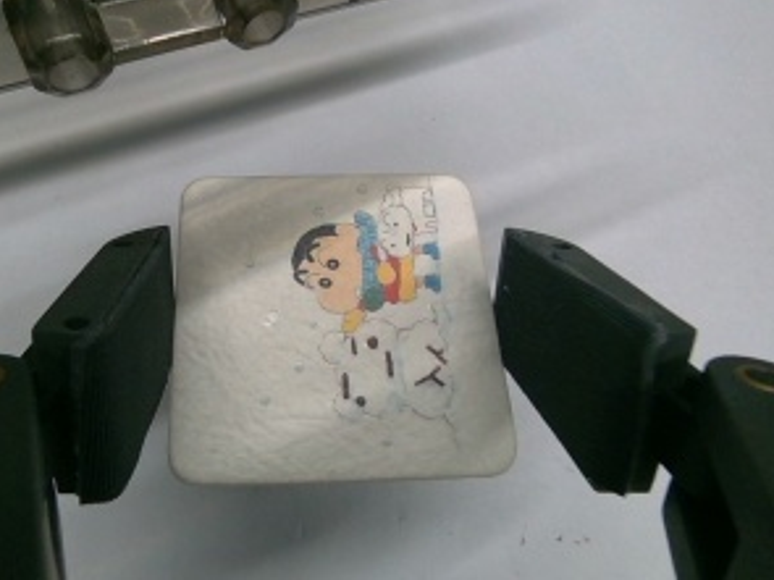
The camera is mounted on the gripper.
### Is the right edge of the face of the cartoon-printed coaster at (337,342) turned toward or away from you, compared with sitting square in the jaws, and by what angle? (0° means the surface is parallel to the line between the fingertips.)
2° away

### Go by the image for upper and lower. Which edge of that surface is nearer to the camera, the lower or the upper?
Lower

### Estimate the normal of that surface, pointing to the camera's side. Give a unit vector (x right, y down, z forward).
(0.17, -0.31, -0.93)

